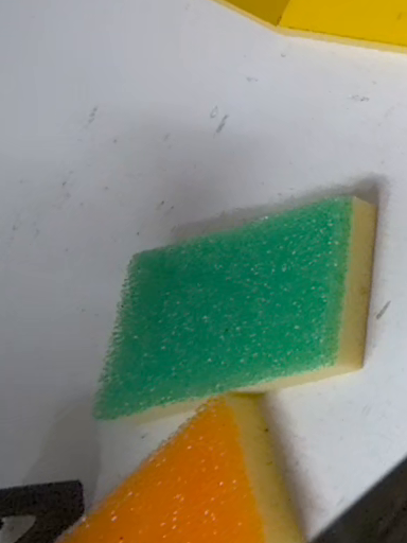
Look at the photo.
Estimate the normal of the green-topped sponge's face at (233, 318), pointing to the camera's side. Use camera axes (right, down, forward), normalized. [-0.78, -0.19, -0.60]
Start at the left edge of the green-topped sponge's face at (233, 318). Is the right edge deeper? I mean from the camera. no
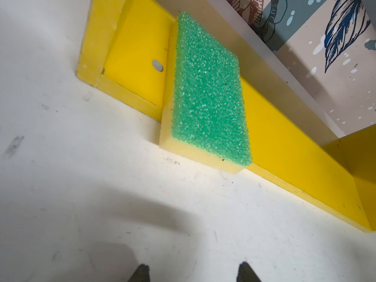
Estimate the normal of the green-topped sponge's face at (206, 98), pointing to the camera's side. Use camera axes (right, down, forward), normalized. [0.57, -0.42, -0.70]
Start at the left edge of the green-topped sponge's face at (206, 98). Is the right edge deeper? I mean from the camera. yes
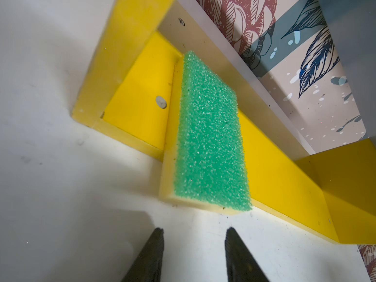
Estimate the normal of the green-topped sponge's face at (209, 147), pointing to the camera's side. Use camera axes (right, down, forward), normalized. [0.65, -0.36, -0.67]
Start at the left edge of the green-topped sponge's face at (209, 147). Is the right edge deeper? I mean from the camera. yes
